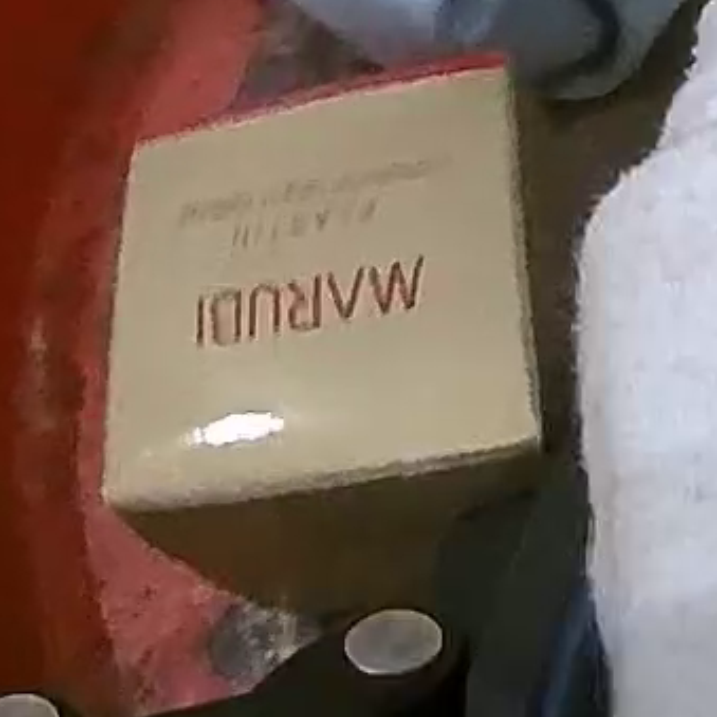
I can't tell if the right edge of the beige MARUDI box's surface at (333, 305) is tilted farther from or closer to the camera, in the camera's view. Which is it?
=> closer to the camera
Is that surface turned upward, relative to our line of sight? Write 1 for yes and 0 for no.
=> 1
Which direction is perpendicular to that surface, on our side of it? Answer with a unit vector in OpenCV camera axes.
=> x=-0.40, y=-0.36, z=-0.84
